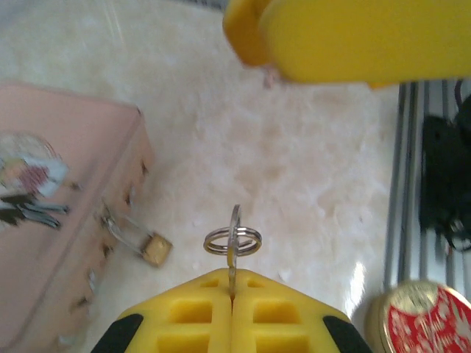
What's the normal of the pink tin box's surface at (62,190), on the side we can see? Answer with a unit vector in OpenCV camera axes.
[0.06, -0.53, -0.84]
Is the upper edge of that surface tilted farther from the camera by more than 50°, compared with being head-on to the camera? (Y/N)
N
